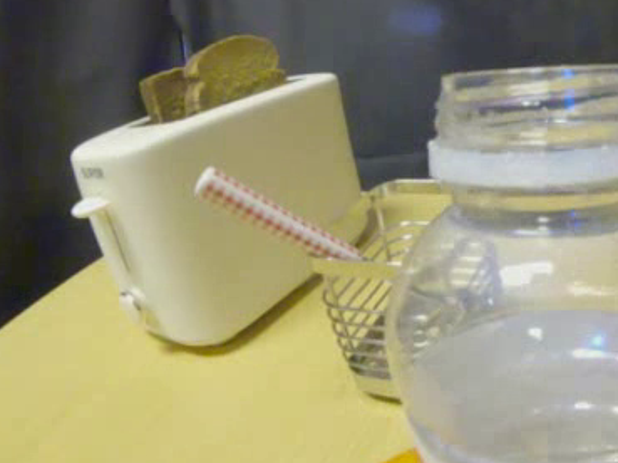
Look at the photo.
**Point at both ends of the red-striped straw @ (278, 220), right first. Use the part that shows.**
(359, 261) and (200, 176)

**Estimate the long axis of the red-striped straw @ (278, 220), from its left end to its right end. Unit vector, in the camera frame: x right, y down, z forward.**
(0.84, 0.48, 0.26)

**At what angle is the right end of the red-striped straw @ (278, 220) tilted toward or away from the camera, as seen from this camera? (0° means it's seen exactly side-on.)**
away from the camera by 12°

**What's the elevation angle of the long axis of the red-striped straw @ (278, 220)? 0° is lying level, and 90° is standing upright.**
47°

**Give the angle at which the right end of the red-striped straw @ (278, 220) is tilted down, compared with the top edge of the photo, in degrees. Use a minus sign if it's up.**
28

